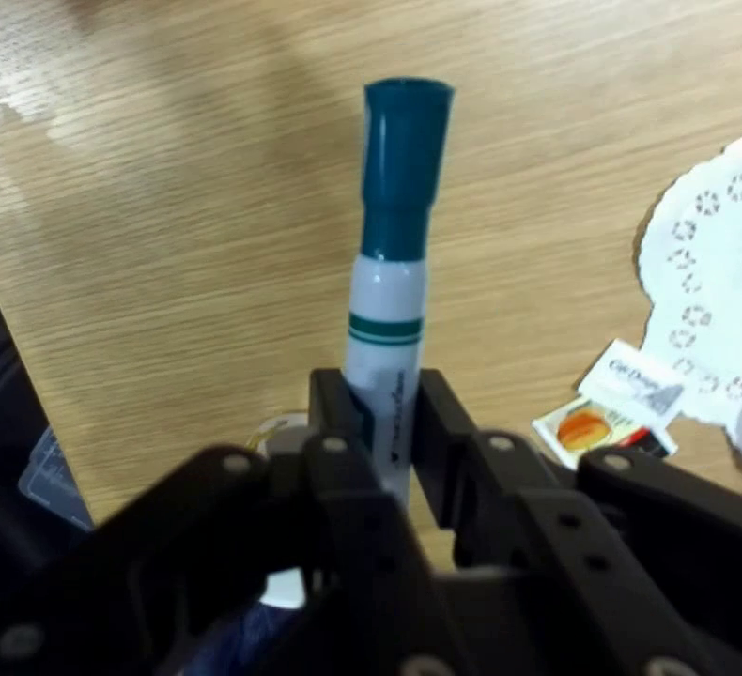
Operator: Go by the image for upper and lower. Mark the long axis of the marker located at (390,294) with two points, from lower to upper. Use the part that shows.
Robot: (378,501) and (403,78)
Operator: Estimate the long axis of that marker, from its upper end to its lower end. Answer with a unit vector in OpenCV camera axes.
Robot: [-0.04, 0.92, 0.38]
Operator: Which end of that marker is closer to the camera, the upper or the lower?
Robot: Upper
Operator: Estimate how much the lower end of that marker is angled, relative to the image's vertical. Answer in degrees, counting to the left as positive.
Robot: 3
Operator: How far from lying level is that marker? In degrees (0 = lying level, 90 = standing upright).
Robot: 1 degree
